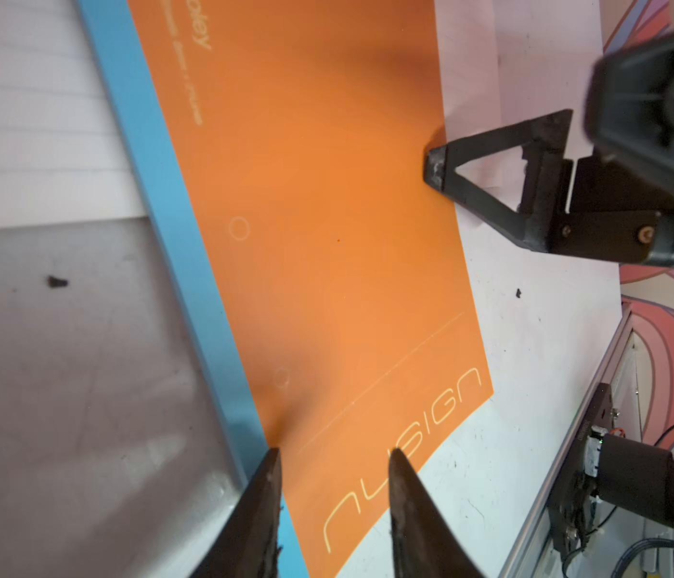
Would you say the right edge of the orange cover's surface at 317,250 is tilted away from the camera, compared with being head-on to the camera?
Yes.

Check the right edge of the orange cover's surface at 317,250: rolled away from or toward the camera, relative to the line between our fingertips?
Away.

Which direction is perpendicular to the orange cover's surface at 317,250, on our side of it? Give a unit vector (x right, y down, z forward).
[0.65, 0.05, -0.75]

